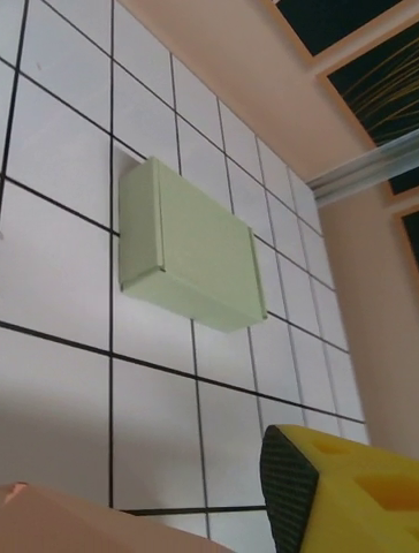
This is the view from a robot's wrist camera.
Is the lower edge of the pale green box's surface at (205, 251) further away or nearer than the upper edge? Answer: nearer
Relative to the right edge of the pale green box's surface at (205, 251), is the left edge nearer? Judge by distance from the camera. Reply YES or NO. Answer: YES
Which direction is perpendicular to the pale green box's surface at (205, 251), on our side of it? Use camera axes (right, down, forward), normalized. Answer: x=0.82, y=-0.31, z=-0.49
